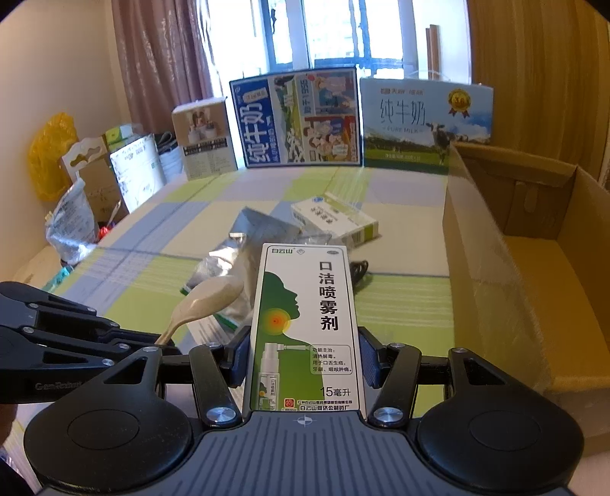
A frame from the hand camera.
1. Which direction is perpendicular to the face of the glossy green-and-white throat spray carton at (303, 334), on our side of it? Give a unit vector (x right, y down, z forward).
x=0.02, y=-0.74, z=-0.67
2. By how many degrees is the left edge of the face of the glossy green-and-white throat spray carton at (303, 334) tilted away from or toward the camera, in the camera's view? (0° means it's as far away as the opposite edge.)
toward the camera by 1°
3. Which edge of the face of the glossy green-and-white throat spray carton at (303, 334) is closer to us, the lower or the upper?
the lower edge
